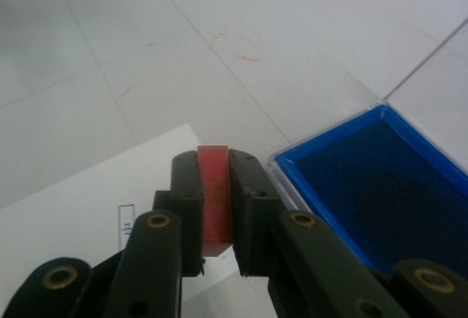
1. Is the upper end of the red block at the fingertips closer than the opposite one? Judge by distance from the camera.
No
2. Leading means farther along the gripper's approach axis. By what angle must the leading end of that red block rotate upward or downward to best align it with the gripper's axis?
Turn it down by 41°
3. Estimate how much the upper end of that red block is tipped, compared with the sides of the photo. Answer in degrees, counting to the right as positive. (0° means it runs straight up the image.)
-5
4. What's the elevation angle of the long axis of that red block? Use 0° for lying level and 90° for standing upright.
2°
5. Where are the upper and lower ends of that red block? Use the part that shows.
(212, 145) and (221, 256)
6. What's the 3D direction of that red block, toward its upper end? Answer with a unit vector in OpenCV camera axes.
(-0.11, -0.86, 0.50)
